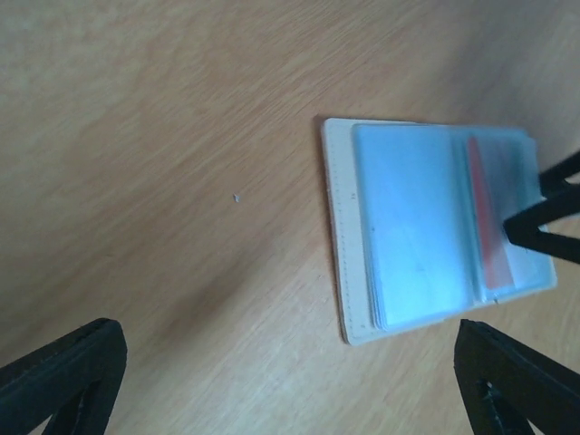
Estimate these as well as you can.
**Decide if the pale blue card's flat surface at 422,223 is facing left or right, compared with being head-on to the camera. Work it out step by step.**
Normal (right, down, forward): x=0.37, y=-0.11, z=-0.92
Result: Right

